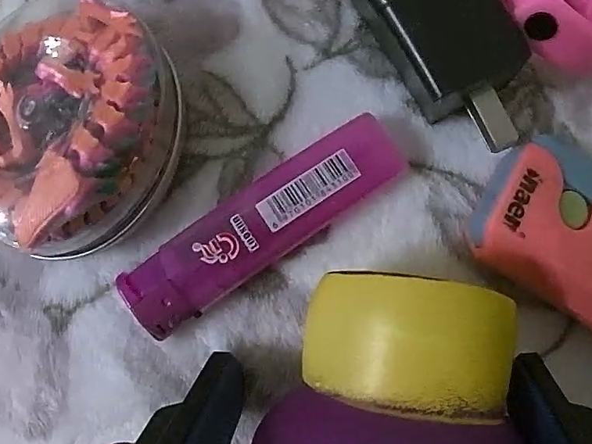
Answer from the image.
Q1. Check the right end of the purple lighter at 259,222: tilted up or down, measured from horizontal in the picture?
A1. up

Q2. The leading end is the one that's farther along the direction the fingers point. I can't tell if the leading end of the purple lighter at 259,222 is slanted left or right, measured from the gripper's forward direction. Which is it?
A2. right

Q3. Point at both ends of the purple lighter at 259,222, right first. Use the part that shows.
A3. 388,135 and 134,314

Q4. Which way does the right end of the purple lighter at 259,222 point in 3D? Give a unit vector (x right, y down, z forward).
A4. x=0.82, y=-0.57, z=0.05

